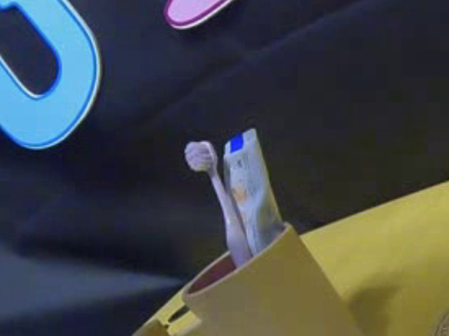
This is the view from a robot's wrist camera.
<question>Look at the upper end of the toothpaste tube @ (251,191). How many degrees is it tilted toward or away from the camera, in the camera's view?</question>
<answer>Away by 4 degrees</answer>
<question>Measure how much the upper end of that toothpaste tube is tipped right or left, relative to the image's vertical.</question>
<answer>Left by 17 degrees</answer>
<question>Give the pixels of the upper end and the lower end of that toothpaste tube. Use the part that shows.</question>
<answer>(235,133) and (269,249)</answer>
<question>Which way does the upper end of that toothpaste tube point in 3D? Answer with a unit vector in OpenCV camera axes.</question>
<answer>x=-0.26, y=-0.96, z=0.13</answer>
